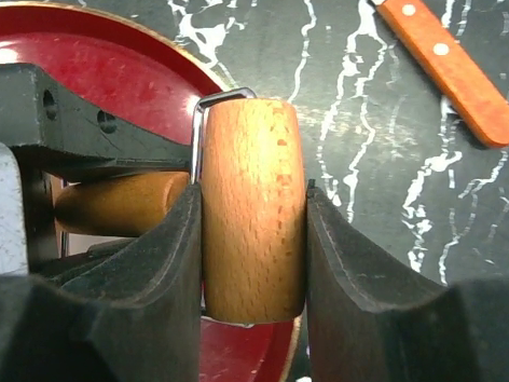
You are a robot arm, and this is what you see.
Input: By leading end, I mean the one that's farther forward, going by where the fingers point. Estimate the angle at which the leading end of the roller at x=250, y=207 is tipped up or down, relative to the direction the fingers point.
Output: 28° up
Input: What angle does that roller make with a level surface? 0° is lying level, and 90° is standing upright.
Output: 7°
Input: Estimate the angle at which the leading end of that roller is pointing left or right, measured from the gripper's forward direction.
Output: 0°
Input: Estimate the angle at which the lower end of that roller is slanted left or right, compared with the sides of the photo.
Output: 1° right
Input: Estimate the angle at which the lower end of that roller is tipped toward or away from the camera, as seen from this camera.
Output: 3° toward the camera
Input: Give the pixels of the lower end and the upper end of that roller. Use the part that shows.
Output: x=251, y=323 and x=249, y=98
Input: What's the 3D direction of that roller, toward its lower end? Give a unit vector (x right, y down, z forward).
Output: (0.01, 1.00, -0.09)
